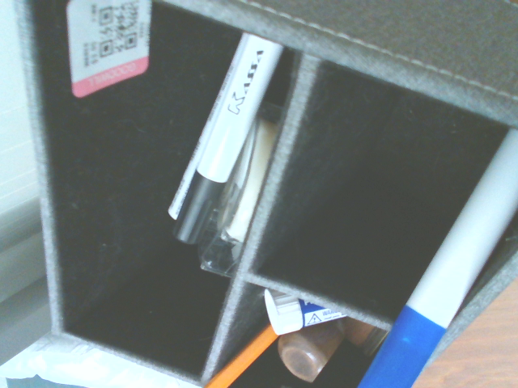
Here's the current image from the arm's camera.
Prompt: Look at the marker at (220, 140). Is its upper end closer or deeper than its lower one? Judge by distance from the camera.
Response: Closer.

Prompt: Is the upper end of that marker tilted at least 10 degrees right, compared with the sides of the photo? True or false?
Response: True.

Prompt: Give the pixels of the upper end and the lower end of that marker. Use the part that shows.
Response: (264, 37) and (177, 239)

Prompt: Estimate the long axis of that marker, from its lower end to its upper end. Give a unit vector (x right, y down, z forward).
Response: [0.40, -0.81, -0.42]

